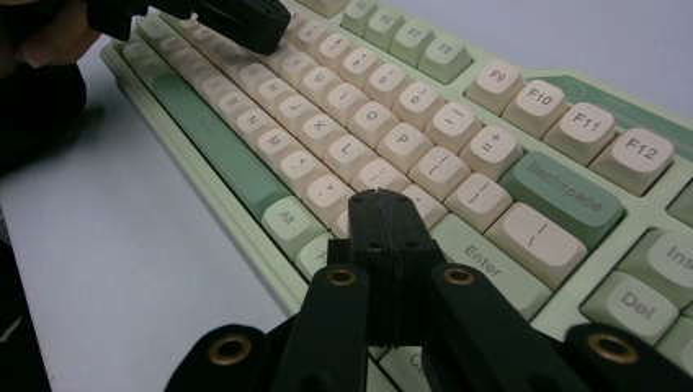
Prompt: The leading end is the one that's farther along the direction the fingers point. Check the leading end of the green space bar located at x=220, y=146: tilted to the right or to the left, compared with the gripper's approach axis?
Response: Left

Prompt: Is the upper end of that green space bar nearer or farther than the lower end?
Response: Farther

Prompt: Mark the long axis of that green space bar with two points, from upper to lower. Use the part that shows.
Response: x=158, y=77 and x=273, y=207

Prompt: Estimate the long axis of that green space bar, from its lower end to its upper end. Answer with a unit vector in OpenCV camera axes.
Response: (-0.64, -0.60, 0.48)

